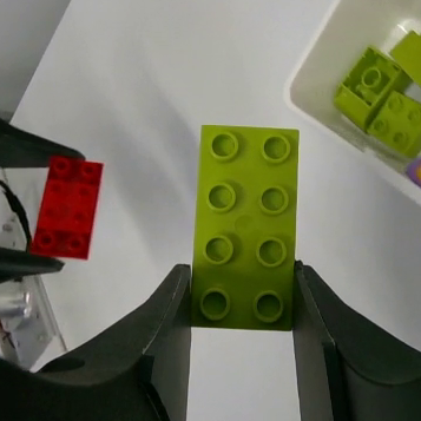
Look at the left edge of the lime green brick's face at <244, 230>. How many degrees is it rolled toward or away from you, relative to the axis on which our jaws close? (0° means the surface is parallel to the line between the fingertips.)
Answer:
Toward by 1°.
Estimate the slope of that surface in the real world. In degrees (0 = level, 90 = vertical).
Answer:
41°.
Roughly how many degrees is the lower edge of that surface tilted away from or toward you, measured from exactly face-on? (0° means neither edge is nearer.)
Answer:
Toward by 7°.
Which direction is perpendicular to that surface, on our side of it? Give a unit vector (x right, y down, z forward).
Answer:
x=-0.06, y=-0.17, z=-0.98
